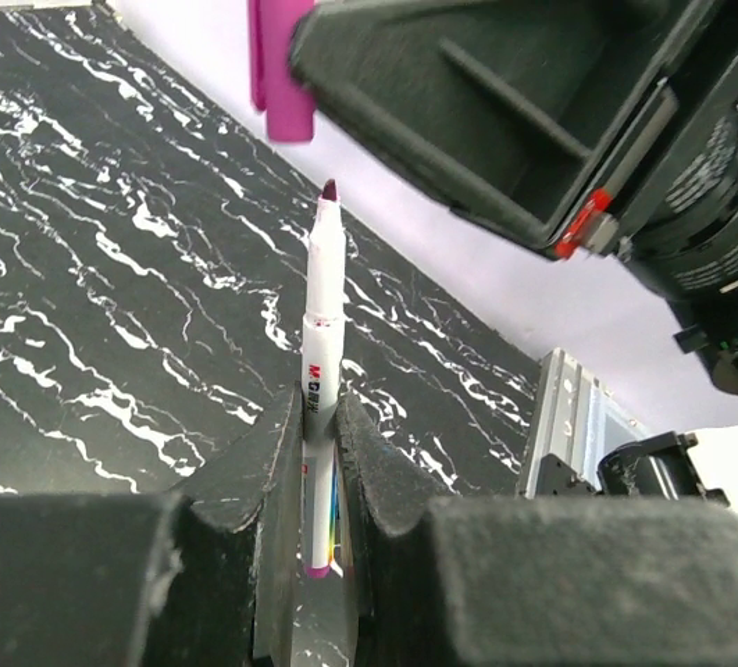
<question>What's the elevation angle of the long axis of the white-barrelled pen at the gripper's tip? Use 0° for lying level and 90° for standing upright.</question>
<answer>58°</answer>
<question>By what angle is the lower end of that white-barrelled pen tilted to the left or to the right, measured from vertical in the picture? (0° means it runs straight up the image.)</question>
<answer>left by 2°</answer>
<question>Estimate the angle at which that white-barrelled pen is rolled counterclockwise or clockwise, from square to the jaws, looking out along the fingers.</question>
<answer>CW by 2°</answer>
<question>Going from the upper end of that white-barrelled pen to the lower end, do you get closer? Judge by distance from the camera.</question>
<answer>no</answer>
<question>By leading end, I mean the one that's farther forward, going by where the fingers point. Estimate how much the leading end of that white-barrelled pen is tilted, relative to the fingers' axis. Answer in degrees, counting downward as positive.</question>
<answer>-70</answer>
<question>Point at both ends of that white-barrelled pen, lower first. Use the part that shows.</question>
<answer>x=314, y=577 and x=331, y=181</answer>
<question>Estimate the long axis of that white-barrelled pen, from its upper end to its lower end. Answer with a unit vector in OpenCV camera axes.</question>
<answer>(-0.08, 0.87, 0.48)</answer>
